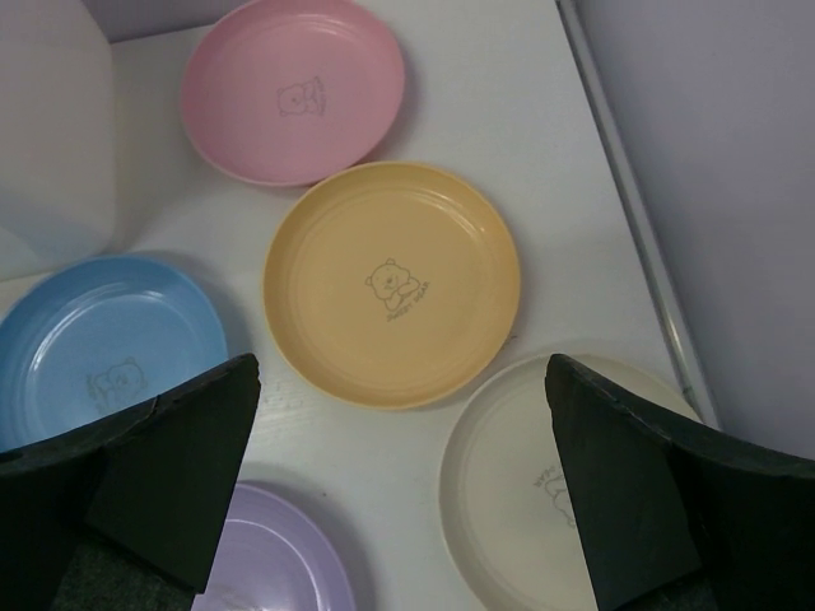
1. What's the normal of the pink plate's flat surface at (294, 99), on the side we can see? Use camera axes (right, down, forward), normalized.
(-0.06, -0.24, -0.97)
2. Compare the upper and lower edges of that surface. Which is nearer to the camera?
The lower edge
